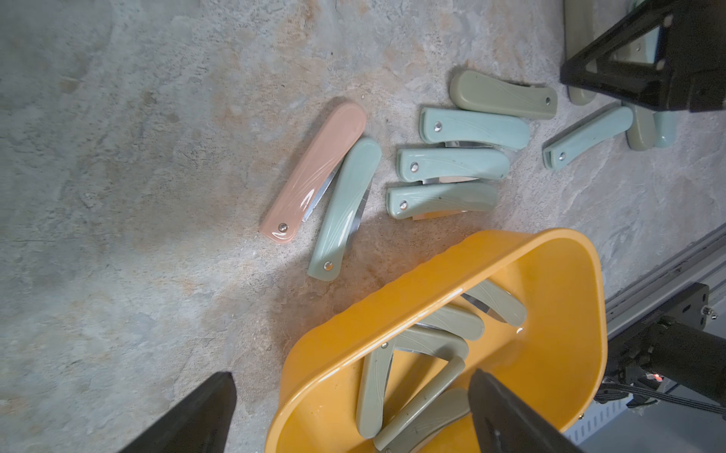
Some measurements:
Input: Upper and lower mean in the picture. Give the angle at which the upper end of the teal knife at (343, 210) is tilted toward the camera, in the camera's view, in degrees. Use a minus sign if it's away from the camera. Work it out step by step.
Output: Ends: upper (369, 137); lower (318, 279)
Axis, lower to upper (right, down, forward): (0.36, -0.93, -0.06)
Result: 2
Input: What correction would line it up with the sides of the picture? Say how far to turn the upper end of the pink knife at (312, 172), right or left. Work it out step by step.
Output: Ends: upper (355, 101); lower (271, 240)
Result: Turn it left by 31 degrees
